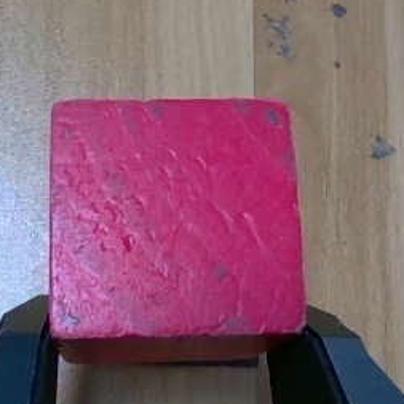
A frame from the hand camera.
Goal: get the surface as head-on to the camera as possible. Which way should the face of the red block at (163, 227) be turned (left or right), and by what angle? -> turn it 7 deg left
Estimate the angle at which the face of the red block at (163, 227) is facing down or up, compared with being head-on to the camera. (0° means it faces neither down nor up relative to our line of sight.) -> 18 deg up
